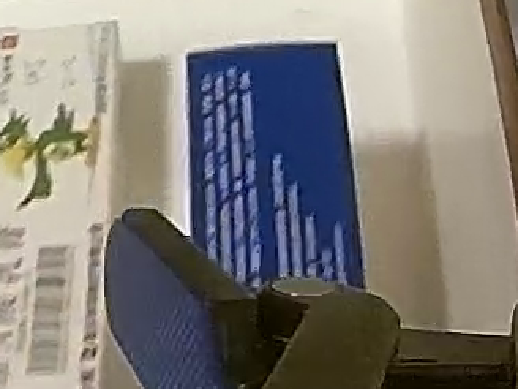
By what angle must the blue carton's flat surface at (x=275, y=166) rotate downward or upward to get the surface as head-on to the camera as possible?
Turn it 35 degrees down

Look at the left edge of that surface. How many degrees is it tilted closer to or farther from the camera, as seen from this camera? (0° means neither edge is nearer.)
0 degrees

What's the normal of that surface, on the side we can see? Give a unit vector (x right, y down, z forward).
(0.00, -0.55, -0.83)

